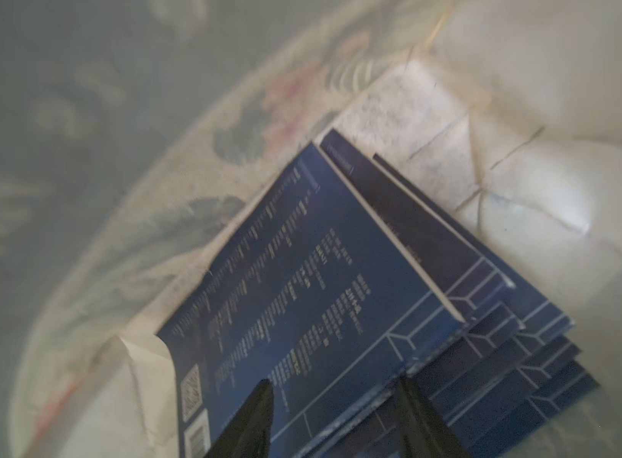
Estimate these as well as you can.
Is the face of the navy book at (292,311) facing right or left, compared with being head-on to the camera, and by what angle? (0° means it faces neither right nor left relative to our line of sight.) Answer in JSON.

{"direction": "left", "degrees": 41}

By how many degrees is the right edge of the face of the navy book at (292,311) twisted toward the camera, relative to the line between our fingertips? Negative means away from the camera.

31

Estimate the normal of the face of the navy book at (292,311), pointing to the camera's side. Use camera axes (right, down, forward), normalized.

x=-0.60, y=-0.28, z=-0.75

